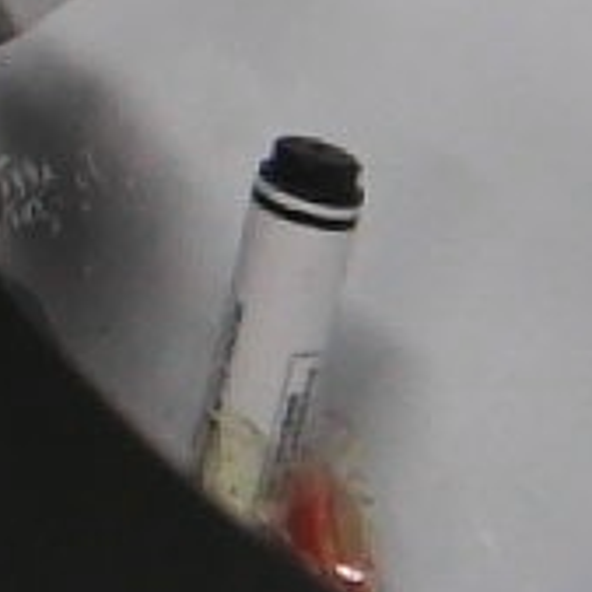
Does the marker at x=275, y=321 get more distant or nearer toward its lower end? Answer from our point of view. more distant
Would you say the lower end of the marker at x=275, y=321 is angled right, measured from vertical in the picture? nope
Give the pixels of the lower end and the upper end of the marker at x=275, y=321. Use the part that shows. x=230, y=513 and x=319, y=140
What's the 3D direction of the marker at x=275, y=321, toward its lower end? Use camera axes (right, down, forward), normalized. [-0.27, 0.94, 0.22]
